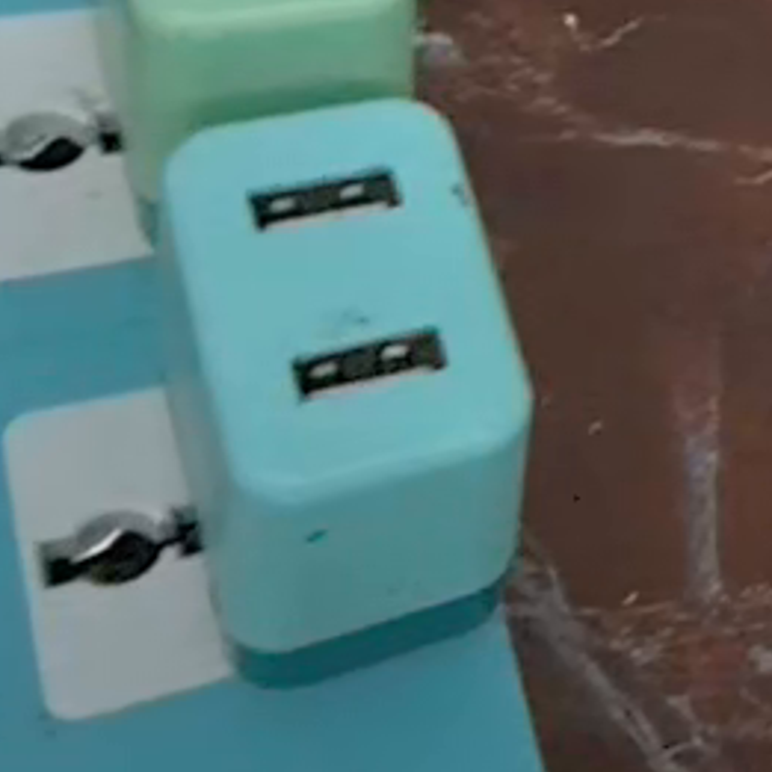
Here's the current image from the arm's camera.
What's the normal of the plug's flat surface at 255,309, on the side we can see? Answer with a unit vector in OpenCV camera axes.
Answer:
x=0.00, y=-0.45, z=-0.89
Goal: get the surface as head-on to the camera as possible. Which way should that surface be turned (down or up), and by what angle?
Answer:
turn it 29° down
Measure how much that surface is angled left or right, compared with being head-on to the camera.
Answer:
2° left
